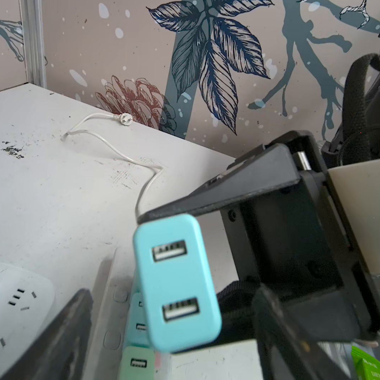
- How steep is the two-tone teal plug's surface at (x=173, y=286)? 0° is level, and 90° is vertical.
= 43 degrees
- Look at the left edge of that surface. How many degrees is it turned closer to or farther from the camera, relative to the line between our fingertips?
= closer by 2 degrees
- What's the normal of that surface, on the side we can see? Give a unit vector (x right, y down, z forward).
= [0.12, -0.14, -0.98]
